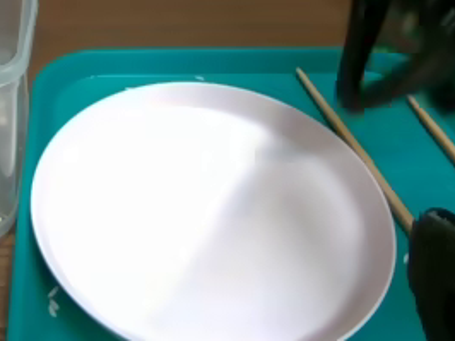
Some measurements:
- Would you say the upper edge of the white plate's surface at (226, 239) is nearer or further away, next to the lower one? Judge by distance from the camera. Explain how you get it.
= Normal (right, down, forward): x=0.16, y=-0.70, z=-0.70
Result: Further away
